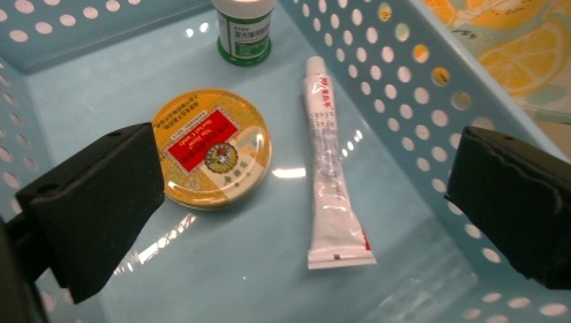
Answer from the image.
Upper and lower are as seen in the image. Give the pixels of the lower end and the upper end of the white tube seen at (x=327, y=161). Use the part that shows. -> (x=340, y=267) and (x=313, y=56)
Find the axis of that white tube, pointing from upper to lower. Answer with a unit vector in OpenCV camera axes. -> [0.08, 0.94, -0.32]
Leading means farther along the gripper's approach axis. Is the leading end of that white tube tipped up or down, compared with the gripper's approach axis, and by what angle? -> 54 degrees up.
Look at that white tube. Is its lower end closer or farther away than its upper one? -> Closer.
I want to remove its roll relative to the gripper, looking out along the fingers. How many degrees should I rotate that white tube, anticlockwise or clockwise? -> Turn it 5 degrees clockwise.
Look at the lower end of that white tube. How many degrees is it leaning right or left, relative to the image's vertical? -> 7 degrees right.
